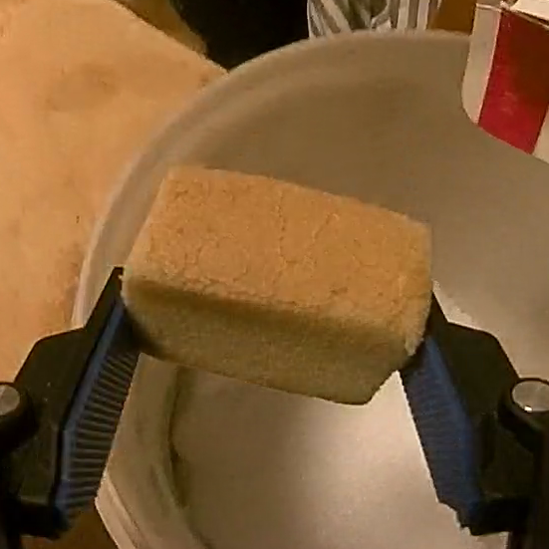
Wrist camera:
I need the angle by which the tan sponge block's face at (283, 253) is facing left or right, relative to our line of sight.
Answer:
5 deg right
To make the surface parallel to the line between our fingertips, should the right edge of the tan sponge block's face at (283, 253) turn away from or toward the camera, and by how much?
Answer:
Turn it 2 deg toward the camera
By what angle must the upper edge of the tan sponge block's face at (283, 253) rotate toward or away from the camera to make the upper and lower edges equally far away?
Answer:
Turn it 32 deg toward the camera
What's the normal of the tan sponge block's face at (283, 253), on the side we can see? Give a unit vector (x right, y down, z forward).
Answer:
x=0.06, y=-0.50, z=-0.86
